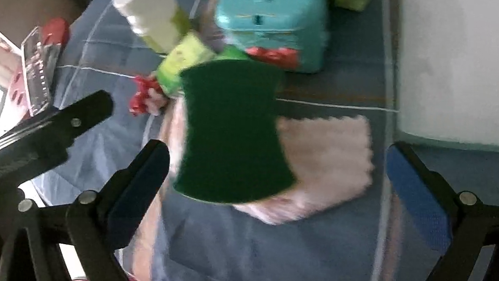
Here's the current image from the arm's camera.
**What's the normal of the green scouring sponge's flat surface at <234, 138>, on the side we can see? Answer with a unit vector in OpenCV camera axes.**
[0.01, -0.27, -0.96]

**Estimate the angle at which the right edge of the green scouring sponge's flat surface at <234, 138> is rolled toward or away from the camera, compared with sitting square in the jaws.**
5° away from the camera

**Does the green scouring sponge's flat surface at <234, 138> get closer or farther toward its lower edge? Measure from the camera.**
closer

